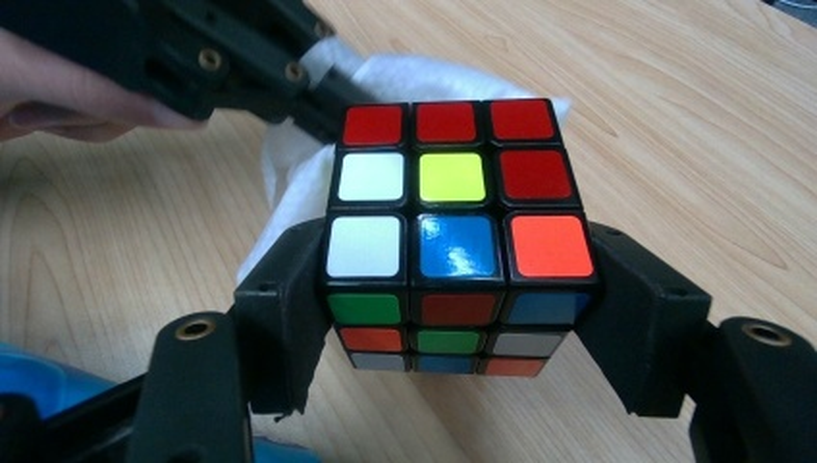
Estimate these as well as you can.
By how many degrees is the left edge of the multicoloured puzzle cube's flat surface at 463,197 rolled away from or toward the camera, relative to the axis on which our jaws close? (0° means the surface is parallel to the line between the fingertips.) 3° away from the camera
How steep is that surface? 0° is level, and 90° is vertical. 3°
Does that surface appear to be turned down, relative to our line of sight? no
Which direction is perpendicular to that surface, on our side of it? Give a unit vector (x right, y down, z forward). (-0.04, -0.57, -0.82)
